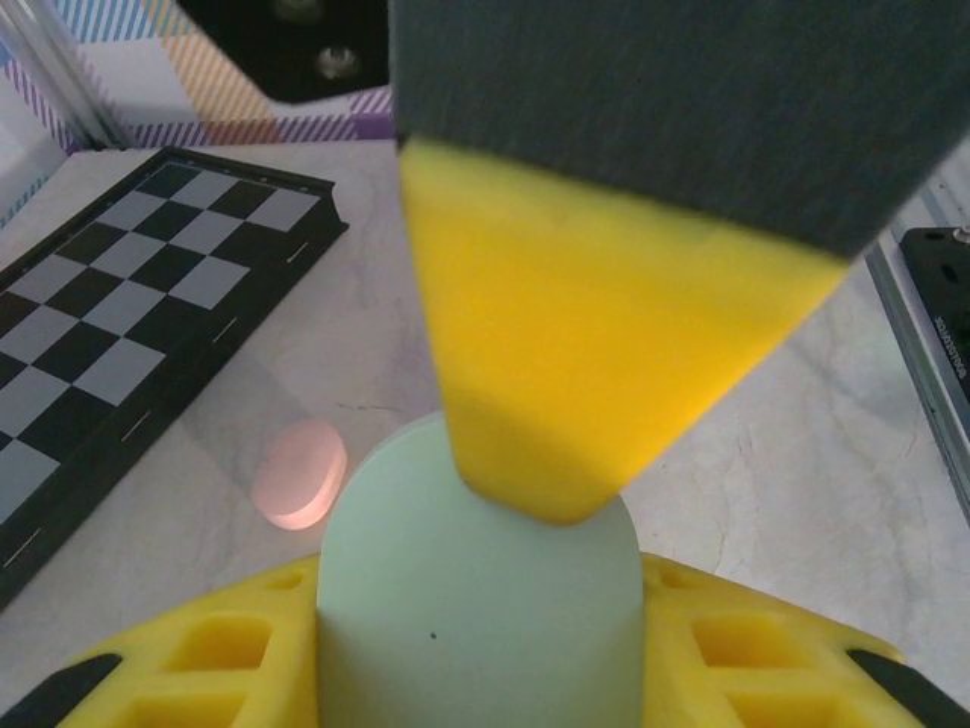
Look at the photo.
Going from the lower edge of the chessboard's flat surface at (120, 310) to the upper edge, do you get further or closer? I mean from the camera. Further.
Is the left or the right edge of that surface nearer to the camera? Right.
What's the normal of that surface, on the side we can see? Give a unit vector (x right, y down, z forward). [-0.09, -0.62, -0.78]
